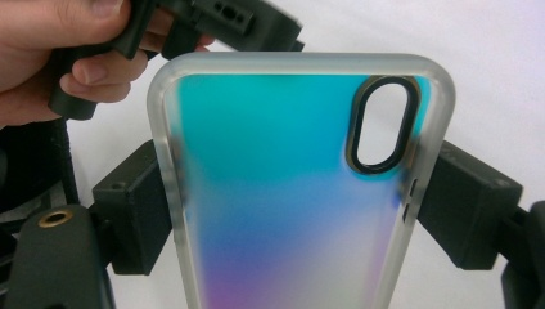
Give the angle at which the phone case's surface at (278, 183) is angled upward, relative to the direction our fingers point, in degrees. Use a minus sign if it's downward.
-7
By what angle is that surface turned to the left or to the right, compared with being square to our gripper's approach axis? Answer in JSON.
{"direction": "left", "degrees": 2}
